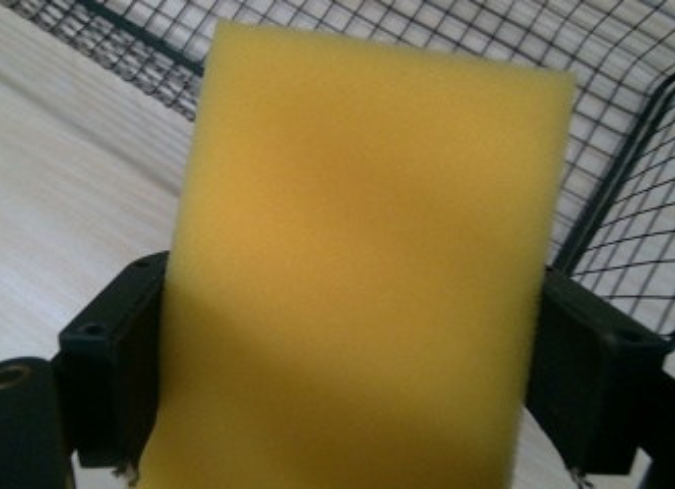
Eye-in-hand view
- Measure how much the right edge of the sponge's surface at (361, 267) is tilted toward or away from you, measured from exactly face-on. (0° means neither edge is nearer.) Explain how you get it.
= Normal (right, down, forward): x=0.03, y=0.03, z=-1.00
Result: 5° away from me
